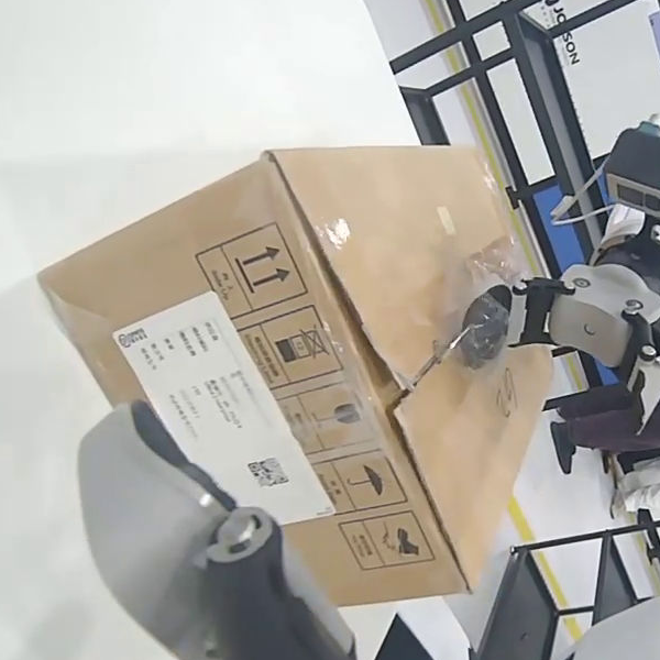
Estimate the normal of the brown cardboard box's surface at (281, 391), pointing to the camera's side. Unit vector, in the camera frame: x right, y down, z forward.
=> (-0.50, 0.31, -0.81)
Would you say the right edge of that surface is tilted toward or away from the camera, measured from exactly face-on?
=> toward
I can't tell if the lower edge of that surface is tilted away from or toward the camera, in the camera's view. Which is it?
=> away
